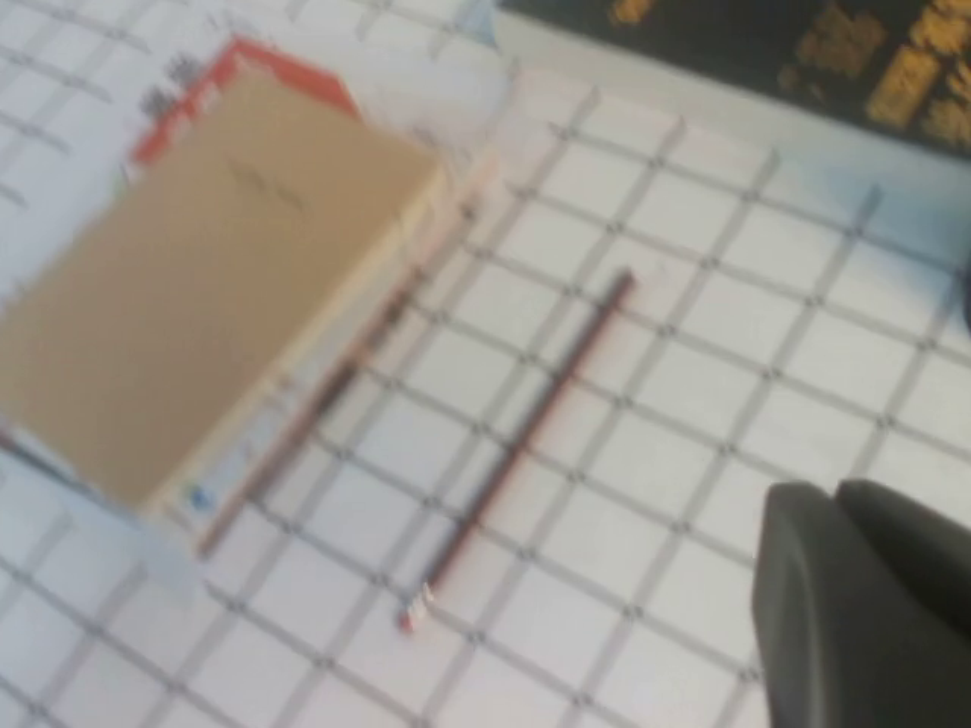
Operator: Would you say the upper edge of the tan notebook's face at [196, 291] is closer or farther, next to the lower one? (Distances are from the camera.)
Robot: Farther.
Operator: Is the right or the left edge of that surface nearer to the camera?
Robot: Right.
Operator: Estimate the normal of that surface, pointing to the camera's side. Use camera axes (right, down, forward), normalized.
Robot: [-0.18, -0.45, -0.88]
